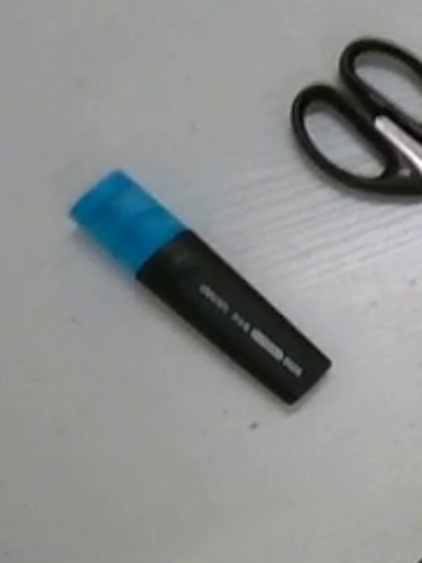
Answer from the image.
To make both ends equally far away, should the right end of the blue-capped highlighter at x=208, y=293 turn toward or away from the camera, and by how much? turn it away from the camera by 13°
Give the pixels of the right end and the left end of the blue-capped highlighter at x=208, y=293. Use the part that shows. x=311, y=385 and x=92, y=189
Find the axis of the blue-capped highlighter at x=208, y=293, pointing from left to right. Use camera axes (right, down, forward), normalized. (0.70, 0.68, -0.22)
